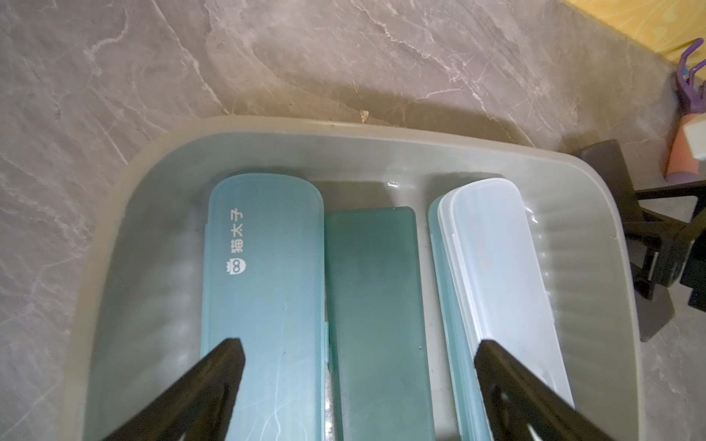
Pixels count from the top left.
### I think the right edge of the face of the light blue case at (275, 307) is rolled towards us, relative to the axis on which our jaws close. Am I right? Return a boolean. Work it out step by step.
Normal (right, down, forward): x=0.29, y=-0.06, z=-0.96
Line between the fingertips: x=1.00, y=0.00, z=-0.01
Result: false

